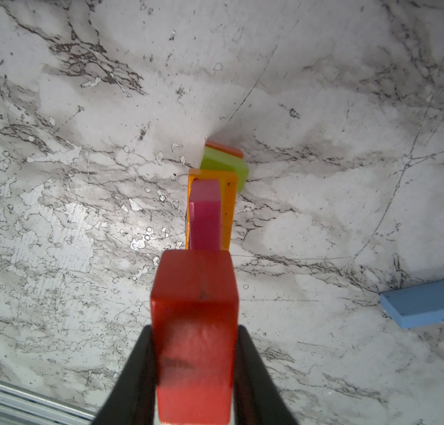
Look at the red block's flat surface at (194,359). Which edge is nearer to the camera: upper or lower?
upper
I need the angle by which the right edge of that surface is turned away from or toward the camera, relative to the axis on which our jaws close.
toward by 3 deg
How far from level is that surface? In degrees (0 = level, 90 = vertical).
6 deg
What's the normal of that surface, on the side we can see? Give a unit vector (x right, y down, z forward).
(0.06, 0.32, -0.94)
